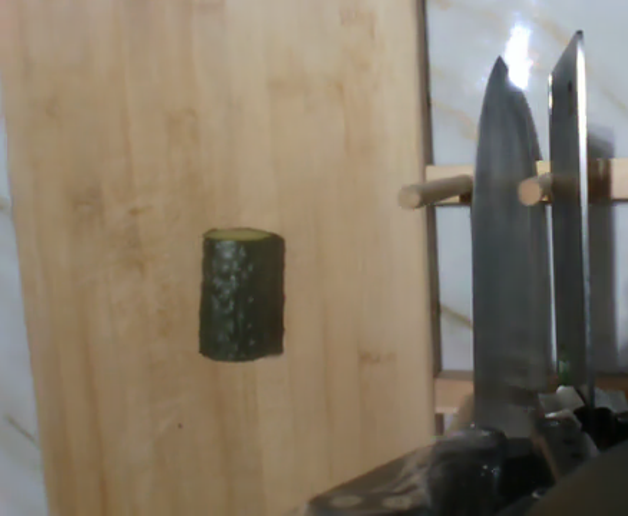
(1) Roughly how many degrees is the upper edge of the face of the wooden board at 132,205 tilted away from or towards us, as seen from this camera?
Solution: Towards us by 4 degrees.
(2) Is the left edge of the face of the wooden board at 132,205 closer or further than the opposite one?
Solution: Further.
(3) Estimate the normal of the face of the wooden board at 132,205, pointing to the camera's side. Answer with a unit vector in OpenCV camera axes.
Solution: [-0.38, 0.13, -0.92]
